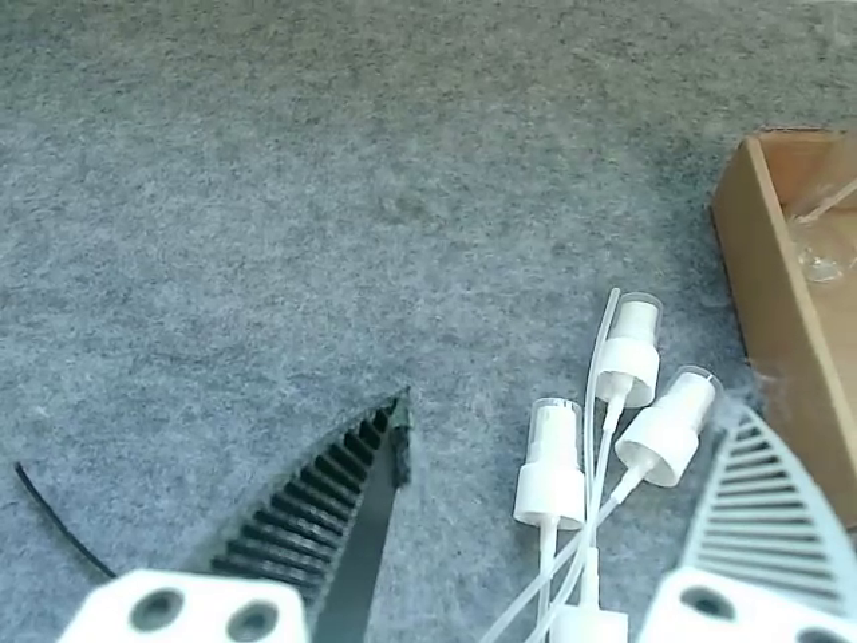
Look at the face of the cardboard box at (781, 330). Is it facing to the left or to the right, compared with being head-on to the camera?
left
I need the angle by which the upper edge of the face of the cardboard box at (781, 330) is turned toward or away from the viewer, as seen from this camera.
away by 2 deg
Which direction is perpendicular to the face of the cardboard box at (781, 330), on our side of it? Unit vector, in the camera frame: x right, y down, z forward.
(-1.00, -0.02, 0.02)
